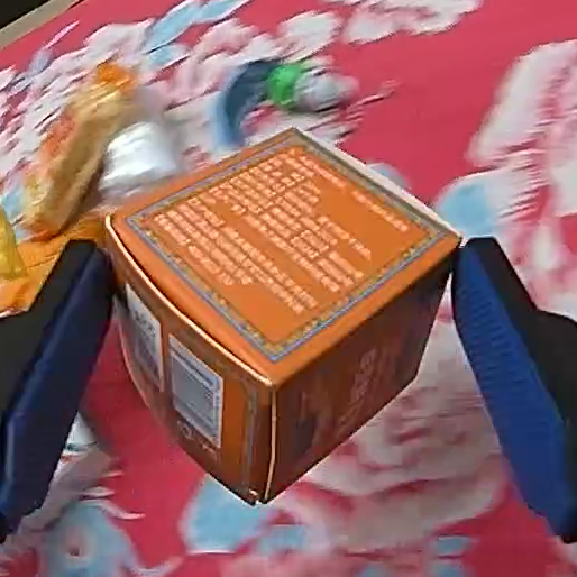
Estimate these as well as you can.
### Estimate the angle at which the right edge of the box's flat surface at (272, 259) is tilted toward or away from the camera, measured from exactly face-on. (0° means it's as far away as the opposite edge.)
away by 5 degrees

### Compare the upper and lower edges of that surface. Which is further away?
upper

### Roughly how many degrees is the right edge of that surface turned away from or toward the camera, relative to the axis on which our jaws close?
away by 4 degrees

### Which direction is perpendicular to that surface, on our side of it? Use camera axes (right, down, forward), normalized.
[0.08, -0.63, -0.78]

